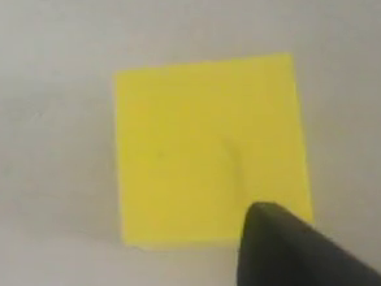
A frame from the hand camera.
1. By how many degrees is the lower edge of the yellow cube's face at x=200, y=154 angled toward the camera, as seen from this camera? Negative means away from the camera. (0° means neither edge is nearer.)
16
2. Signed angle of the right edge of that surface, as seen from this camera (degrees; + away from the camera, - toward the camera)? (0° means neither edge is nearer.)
-2
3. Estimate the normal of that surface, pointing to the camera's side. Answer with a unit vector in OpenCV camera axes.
(-0.04, -0.29, -0.96)
